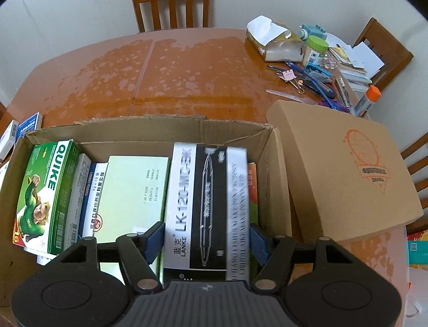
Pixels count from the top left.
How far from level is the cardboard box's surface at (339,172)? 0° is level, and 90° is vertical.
7°
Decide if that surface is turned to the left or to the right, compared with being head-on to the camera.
To the right
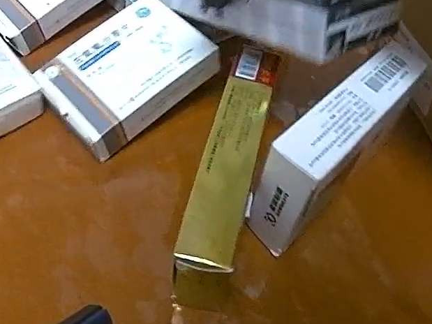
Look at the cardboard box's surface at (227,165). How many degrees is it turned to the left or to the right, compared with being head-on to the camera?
11° to the right
